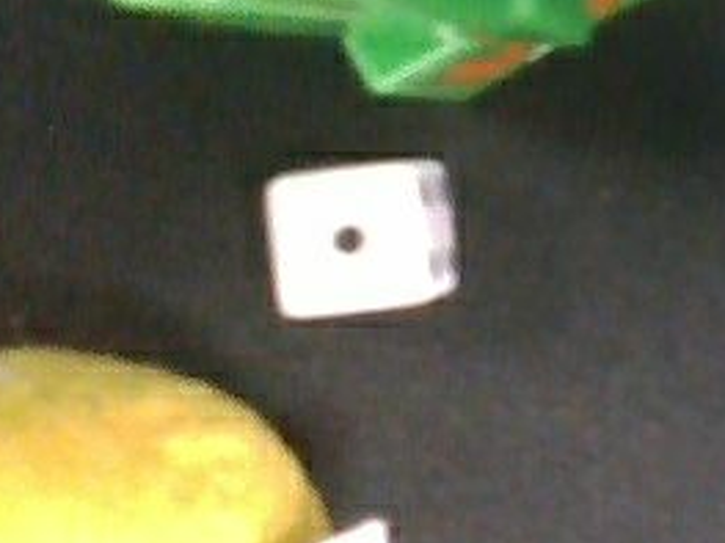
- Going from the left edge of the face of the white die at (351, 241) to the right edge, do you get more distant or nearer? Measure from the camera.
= nearer
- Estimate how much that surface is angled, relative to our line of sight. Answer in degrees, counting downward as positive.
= 1
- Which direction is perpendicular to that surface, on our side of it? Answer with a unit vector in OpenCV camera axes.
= x=-0.28, y=0.04, z=-0.96
